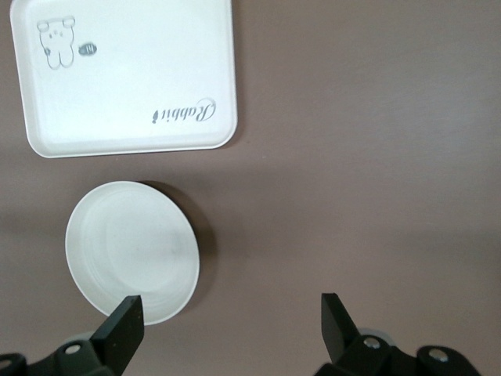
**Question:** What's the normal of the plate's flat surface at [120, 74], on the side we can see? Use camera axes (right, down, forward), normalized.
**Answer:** (-0.21, 0.14, -0.97)

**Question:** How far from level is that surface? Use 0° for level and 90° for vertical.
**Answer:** 1°

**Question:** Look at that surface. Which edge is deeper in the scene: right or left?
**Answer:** Left

